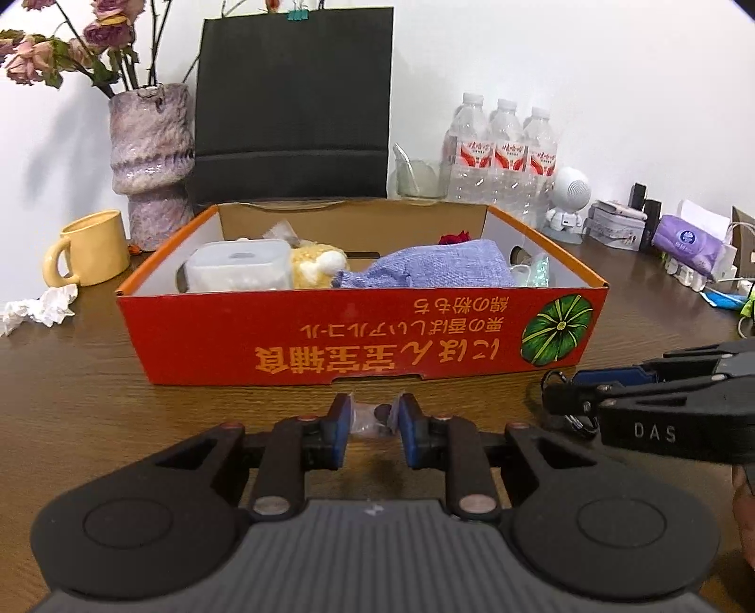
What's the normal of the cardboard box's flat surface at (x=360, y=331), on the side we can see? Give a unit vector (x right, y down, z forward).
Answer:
[0.12, 0.53, -0.84]
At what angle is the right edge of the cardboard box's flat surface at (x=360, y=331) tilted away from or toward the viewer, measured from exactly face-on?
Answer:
Away by 6 degrees.
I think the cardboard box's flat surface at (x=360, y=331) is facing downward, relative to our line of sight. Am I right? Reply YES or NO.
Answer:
YES
